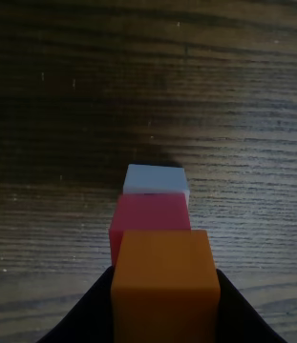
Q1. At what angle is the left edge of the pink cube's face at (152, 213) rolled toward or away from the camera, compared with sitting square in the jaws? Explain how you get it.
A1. Normal (right, down, forward): [-0.01, -0.92, -0.40]
Line between the fingertips: [0.99, 0.01, -0.10]
Result: 1° toward

